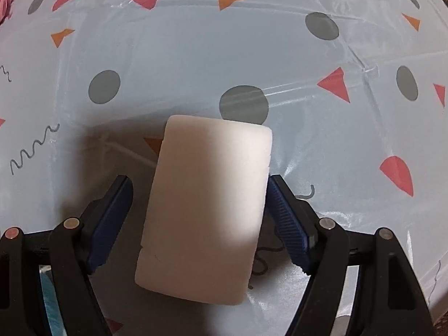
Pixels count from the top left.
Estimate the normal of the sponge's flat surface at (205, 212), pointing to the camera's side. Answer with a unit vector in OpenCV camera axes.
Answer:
[0.00, -0.12, -0.99]
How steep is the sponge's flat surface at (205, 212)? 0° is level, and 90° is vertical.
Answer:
1 degree
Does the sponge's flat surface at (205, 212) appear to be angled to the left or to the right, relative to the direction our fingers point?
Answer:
left
